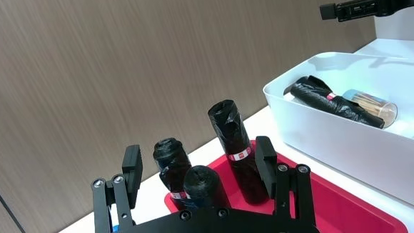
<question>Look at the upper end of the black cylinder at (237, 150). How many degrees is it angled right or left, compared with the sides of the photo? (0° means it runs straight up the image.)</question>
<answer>Left by 21 degrees.</answer>
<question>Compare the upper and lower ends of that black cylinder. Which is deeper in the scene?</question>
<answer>Lower.</answer>
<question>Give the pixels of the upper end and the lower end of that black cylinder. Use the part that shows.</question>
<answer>(219, 102) and (257, 204)</answer>
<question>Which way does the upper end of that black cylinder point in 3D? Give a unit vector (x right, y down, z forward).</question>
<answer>[-0.34, -0.87, -0.37]</answer>
